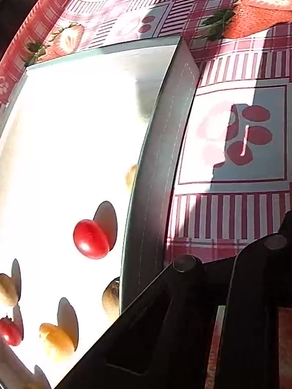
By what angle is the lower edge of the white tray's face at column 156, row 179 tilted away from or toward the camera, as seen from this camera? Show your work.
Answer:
Normal (right, down, forward): [0.81, 0.05, -0.59]
Result: away by 4°
